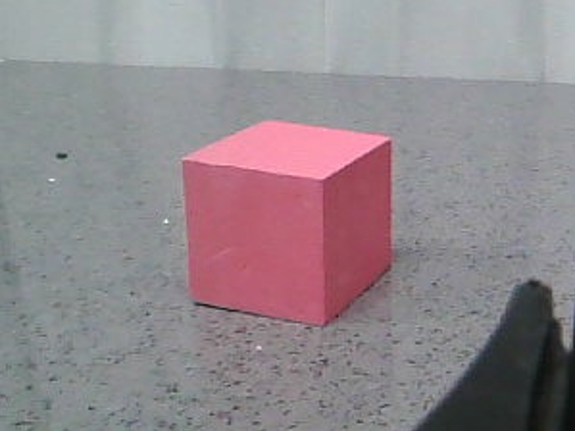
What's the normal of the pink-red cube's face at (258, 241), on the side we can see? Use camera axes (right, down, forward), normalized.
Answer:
(-0.51, 0.33, -0.80)
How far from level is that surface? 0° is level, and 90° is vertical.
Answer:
90 deg
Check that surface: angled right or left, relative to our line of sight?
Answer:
left
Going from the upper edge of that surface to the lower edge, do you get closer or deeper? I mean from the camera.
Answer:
deeper
